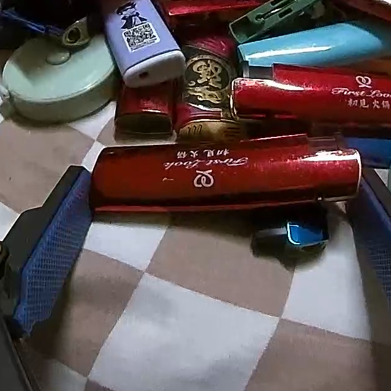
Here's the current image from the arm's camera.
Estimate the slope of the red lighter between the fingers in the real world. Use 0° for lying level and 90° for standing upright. 8°
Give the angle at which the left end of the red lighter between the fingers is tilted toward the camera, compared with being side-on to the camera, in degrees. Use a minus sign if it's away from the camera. -6
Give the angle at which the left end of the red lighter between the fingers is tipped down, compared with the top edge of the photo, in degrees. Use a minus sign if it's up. 4
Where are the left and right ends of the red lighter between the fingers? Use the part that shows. (89, 181) and (360, 162)
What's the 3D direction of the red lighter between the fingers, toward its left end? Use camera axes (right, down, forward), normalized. x=-0.98, y=0.05, z=0.17
